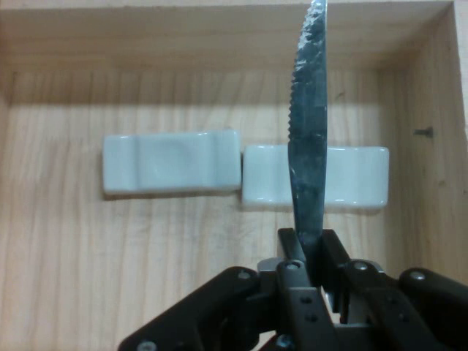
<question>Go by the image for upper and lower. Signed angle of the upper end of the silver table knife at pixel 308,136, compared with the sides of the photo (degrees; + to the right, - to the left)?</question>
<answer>1</answer>
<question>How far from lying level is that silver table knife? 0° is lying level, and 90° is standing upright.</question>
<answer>19 degrees</answer>
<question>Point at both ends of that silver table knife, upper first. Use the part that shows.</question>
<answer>312,0 and 306,264</answer>
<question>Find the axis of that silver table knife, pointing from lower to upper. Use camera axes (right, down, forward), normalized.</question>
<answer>x=0.00, y=-0.99, z=-0.12</answer>
